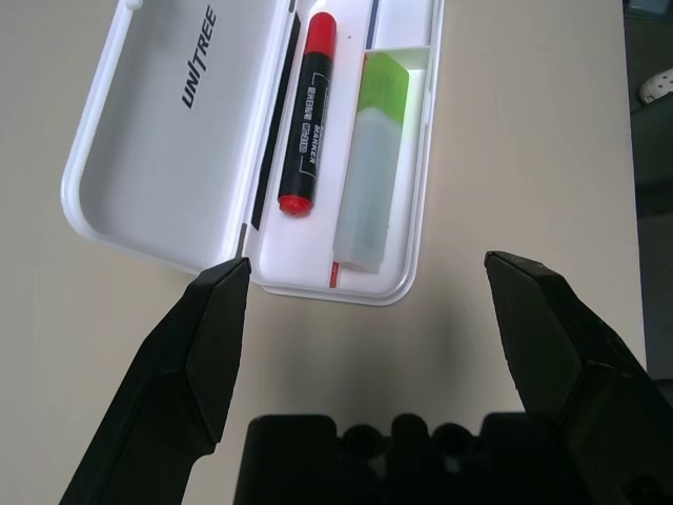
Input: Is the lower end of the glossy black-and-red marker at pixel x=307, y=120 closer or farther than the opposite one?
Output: Closer
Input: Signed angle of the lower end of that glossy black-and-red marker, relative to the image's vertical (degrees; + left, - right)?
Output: 9
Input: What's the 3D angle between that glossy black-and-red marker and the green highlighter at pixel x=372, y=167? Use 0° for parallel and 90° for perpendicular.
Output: 5 degrees
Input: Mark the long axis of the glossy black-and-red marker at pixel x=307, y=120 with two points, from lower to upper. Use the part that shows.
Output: x=292, y=215 and x=325, y=12
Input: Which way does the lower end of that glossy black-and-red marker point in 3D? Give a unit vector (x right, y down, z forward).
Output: (-0.12, 0.96, -0.27)
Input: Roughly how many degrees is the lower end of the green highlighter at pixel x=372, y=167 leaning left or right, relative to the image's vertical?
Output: 9 degrees left
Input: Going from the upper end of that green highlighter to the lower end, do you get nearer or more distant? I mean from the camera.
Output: Nearer
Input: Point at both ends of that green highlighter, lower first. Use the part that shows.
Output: x=355, y=269 and x=390, y=54
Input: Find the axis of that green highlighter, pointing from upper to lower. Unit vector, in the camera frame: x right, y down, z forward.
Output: (-0.17, 0.97, -0.18)
